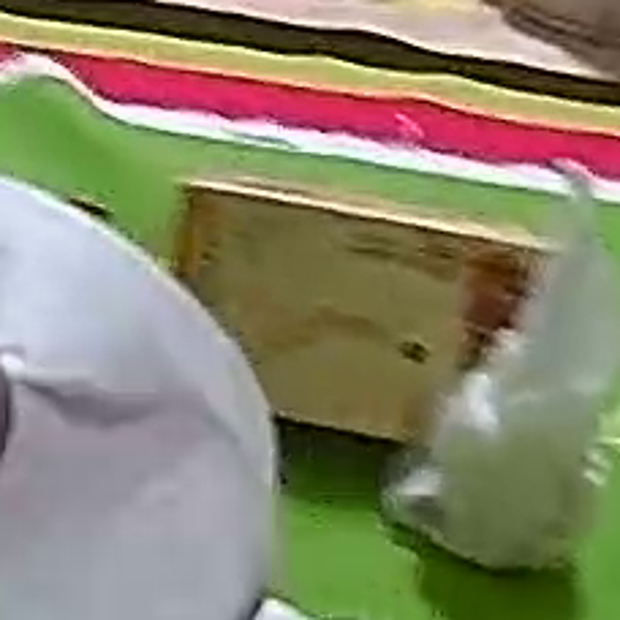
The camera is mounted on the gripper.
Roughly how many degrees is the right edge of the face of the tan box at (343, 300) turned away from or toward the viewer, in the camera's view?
0°

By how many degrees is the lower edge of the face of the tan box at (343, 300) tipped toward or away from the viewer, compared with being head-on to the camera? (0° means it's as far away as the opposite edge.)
6° away from the viewer

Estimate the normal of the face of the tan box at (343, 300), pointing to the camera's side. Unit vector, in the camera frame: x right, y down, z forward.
(-0.02, 0.12, -0.99)

